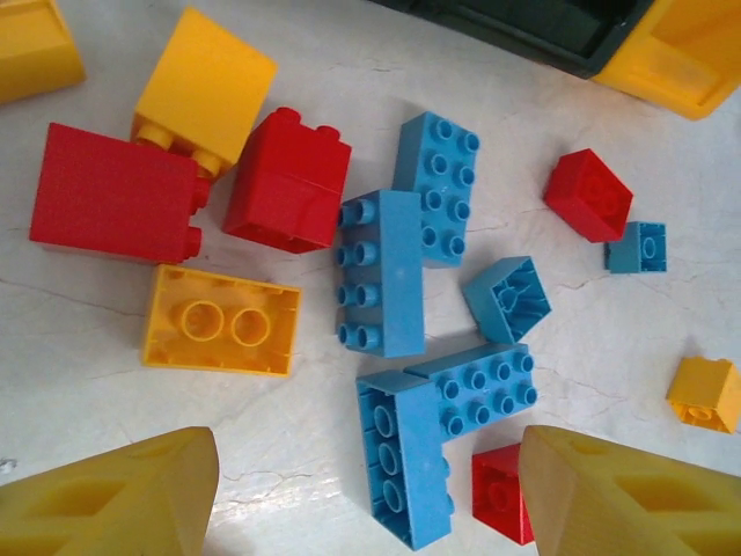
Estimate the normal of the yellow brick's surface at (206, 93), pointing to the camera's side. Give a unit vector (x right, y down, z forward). x=0.51, y=-0.01, z=-0.86
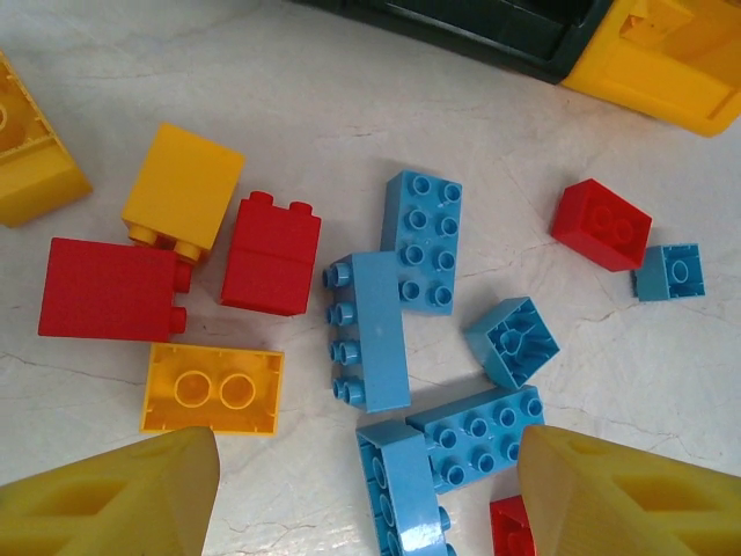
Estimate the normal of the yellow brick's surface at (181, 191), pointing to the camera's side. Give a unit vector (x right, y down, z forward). x=0.36, y=-0.10, z=-0.93
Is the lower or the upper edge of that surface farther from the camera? upper
